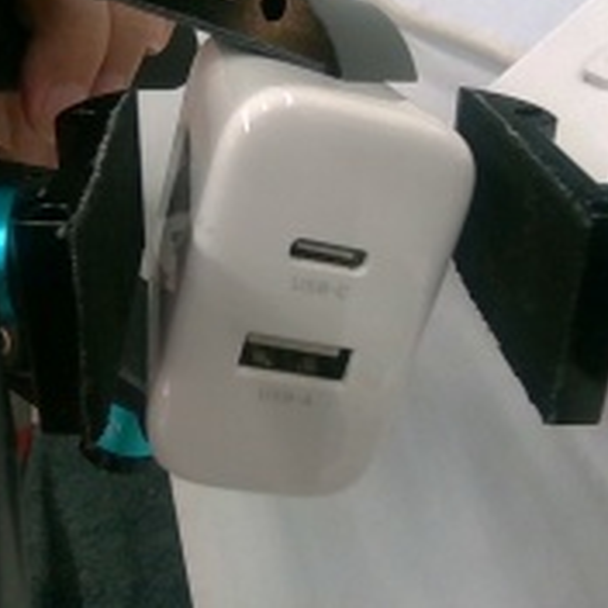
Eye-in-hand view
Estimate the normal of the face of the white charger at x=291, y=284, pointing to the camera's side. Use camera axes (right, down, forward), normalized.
[0.16, 0.44, -0.89]
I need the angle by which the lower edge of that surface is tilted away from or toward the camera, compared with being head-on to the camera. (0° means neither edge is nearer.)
away by 25 deg
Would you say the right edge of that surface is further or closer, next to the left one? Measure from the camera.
further
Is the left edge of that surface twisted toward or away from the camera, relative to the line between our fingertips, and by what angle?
toward by 4 deg
